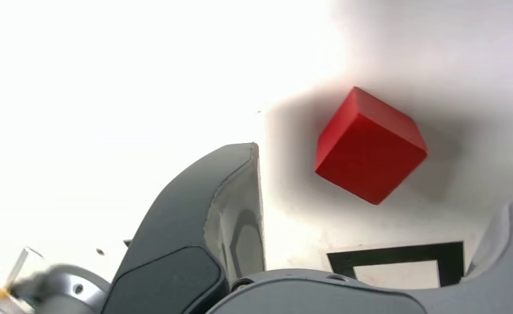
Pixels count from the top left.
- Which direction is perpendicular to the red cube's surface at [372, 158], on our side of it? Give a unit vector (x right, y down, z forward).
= x=-0.21, y=0.50, z=-0.84
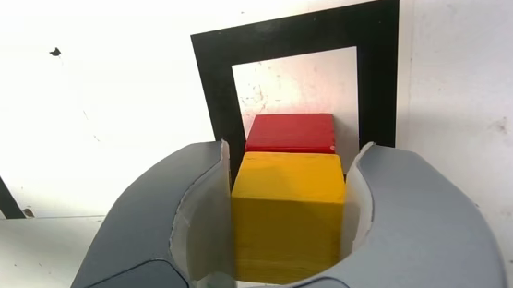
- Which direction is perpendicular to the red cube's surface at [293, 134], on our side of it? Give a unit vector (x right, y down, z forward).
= x=-0.06, y=-0.91, z=-0.41
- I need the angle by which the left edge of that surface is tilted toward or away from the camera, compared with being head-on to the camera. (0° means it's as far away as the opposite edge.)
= away by 3 deg
